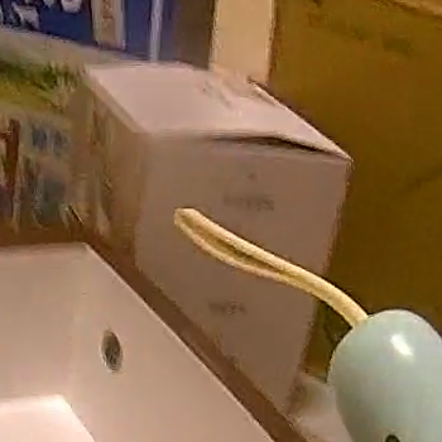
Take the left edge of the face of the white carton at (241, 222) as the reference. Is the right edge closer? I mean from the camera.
no

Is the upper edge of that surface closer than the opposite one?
yes

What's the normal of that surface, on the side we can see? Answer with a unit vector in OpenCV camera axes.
[0.38, 0.41, -0.83]

